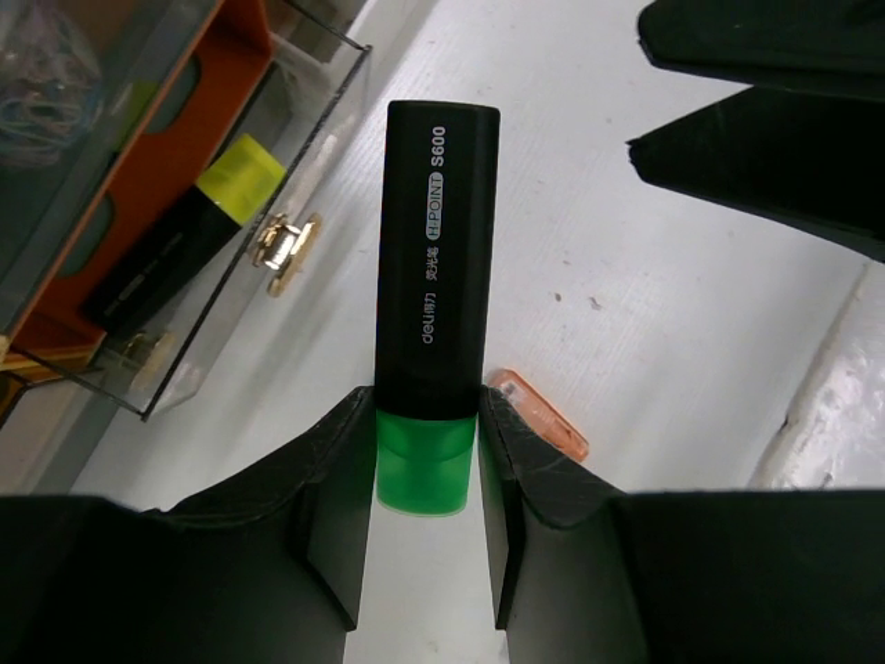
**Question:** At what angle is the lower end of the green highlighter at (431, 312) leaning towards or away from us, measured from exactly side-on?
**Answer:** away by 20 degrees

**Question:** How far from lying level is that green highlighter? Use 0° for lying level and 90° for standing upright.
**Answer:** 19 degrees

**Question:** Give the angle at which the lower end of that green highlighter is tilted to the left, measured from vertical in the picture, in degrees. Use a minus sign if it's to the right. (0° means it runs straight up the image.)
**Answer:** 3

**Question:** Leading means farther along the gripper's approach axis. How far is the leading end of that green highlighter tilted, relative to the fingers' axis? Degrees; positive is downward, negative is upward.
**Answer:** -59

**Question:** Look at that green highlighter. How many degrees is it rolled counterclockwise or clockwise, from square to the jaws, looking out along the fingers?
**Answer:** CW by 4 degrees

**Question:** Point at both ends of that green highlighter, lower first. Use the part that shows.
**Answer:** (421, 515) and (442, 102)

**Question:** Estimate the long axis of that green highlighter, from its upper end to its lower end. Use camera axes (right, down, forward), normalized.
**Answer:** (-0.05, 0.94, 0.33)

